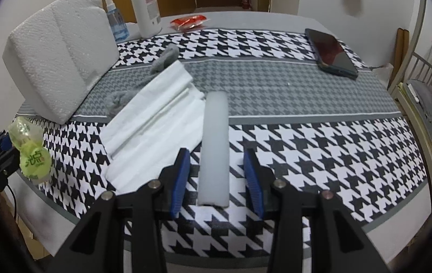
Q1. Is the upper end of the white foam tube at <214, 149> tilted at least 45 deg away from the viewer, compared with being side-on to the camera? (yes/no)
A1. no

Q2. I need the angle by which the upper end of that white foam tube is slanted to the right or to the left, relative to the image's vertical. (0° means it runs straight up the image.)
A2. right by 3 deg

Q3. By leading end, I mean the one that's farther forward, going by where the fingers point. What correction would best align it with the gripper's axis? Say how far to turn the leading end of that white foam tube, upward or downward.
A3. turn it down by 36 deg

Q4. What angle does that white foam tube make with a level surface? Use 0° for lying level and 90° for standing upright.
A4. 2 deg

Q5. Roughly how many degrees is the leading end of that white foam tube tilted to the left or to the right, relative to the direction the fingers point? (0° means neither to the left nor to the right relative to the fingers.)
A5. right by 3 deg

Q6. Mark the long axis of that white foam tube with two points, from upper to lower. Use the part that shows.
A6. <217, 91> and <211, 206>

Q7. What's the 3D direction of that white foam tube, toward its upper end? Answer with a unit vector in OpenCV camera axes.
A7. x=0.04, y=-0.86, z=0.50

